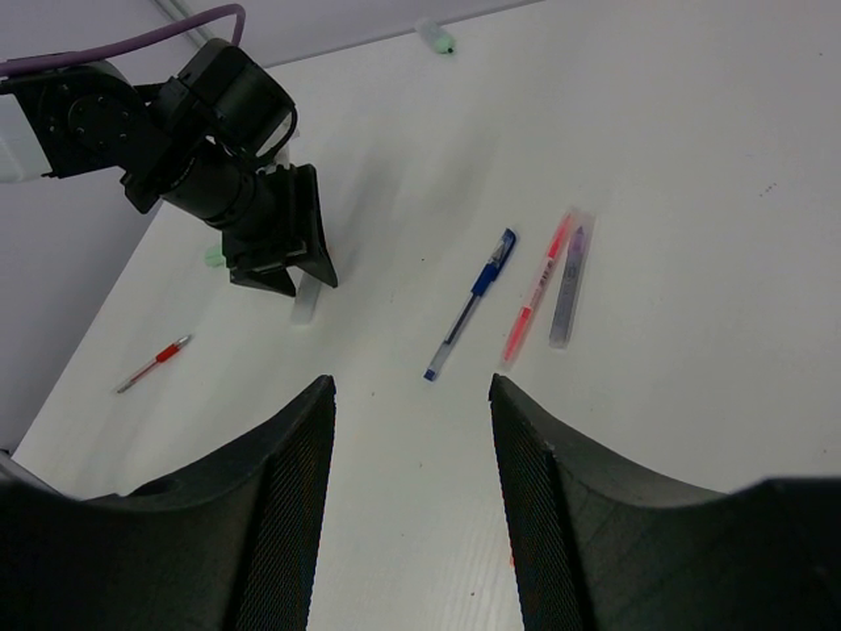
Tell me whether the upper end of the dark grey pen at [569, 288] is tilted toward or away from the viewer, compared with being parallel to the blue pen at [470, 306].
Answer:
Away.
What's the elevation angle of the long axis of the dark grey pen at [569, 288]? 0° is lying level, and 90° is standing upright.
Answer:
1°.
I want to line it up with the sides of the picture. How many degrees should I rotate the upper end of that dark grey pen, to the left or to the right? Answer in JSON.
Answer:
{"turn": "left", "degrees": 11}
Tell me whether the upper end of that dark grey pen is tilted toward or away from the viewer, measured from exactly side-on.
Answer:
Away.
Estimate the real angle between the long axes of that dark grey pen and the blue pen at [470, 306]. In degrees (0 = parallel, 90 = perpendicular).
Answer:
19°.
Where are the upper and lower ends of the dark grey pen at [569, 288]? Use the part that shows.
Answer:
[581, 226] and [556, 348]
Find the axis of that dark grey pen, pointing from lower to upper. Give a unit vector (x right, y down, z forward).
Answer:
x=0.28, y=-0.89, z=0.36
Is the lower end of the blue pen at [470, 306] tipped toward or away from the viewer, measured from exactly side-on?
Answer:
Toward.
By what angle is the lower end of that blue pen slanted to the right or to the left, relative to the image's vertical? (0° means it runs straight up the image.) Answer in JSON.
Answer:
{"direction": "left", "degrees": 30}
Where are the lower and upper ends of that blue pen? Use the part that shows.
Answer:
[427, 379] and [513, 231]
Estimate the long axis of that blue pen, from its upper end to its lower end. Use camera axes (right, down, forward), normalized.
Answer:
x=-0.51, y=0.85, z=-0.12
